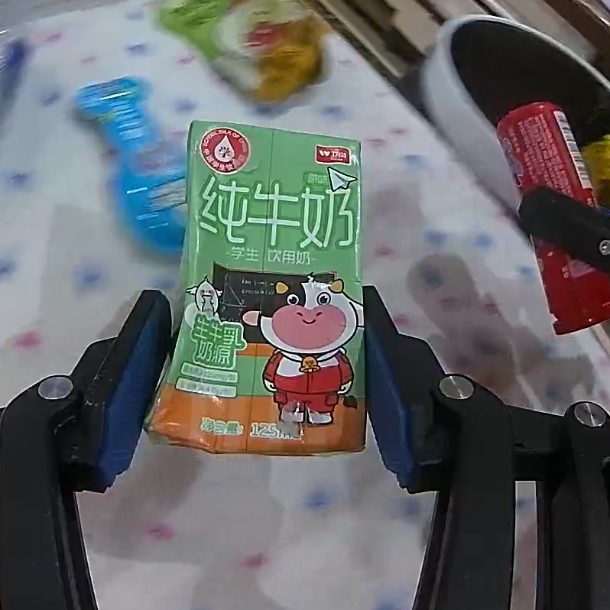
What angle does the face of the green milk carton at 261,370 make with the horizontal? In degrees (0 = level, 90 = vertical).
6°.
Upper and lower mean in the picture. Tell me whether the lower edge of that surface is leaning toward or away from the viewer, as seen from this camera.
Toward the viewer.
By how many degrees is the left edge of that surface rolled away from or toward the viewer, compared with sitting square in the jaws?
6° toward the viewer.
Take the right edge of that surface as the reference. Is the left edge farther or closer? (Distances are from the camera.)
Closer.
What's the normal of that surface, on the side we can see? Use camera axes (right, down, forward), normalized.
x=0.22, y=-0.33, z=-0.92
